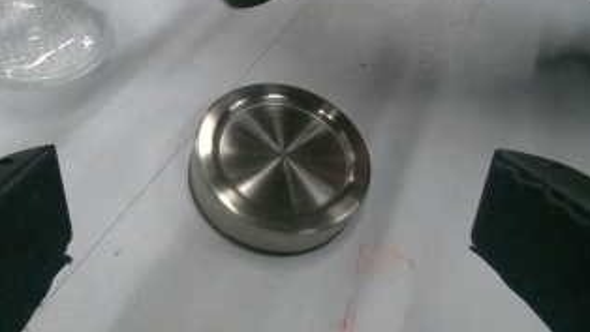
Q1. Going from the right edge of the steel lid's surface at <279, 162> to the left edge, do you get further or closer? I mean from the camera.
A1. Closer

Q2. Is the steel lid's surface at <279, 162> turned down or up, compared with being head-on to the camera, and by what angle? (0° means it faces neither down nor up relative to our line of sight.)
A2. 33 degrees up

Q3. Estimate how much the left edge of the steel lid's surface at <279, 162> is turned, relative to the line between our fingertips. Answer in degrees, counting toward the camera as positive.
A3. 10

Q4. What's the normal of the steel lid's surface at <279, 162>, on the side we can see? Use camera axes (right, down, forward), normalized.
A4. x=0.27, y=-0.52, z=-0.81

